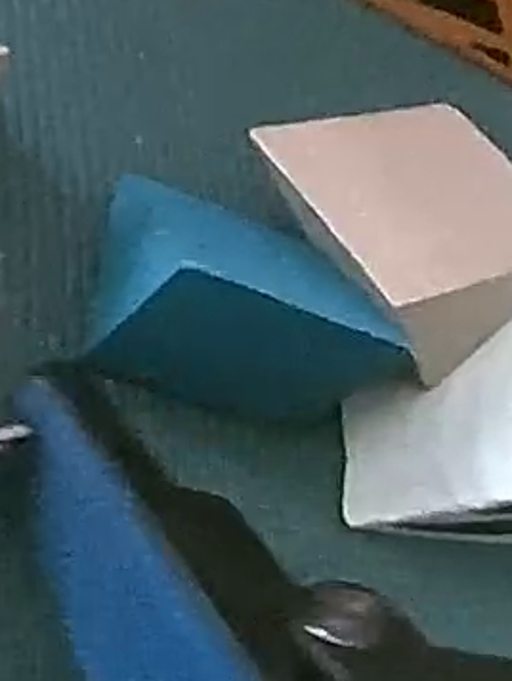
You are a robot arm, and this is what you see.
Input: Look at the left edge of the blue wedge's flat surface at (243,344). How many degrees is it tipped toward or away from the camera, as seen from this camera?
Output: Away by 5°.
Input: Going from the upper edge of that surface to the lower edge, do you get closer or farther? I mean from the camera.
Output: Farther.
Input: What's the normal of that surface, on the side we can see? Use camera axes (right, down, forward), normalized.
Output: [-0.04, 0.84, -0.54]
